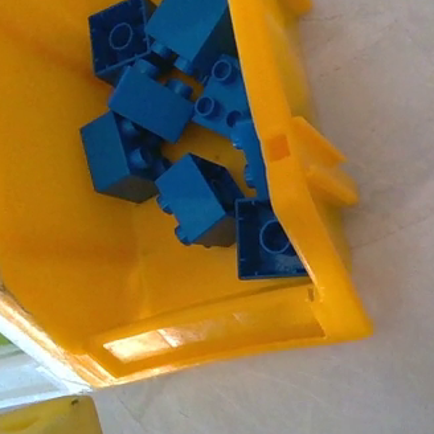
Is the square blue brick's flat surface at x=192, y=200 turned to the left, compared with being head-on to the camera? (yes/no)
Yes.
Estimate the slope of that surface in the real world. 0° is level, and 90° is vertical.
1°.
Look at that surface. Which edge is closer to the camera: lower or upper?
Lower.
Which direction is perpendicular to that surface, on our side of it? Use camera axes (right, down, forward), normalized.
(-0.50, -0.10, -0.86)
